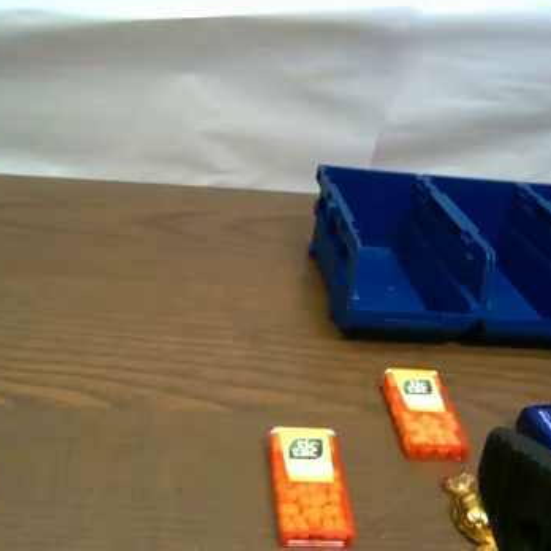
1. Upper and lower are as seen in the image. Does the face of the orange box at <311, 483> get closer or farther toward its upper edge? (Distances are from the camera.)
Farther.
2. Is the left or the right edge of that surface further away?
Right.
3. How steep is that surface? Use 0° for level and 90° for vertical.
4 degrees.
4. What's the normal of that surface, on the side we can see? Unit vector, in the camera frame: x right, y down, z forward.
x=0.10, y=-0.81, z=-0.58
